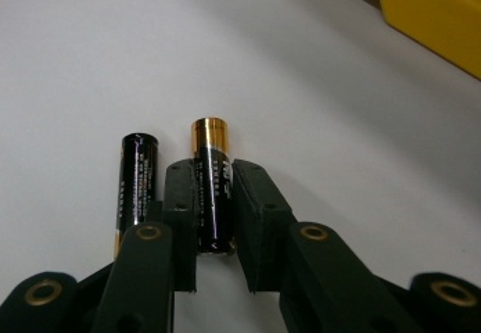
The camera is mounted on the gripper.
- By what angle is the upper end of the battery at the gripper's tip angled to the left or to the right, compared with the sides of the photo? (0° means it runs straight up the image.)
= 4 degrees left
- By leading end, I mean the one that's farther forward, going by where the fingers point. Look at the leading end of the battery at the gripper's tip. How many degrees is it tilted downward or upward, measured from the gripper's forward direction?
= 56 degrees up
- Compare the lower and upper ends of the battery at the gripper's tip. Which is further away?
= upper
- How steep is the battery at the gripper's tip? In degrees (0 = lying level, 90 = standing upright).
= 6 degrees
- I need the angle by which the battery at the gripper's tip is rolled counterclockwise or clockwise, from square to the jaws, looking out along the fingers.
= 4 degrees CCW
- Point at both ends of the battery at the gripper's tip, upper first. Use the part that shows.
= (x=208, y=118) and (x=218, y=254)
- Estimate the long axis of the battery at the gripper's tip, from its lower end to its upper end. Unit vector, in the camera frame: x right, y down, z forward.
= [-0.10, -0.96, 0.27]
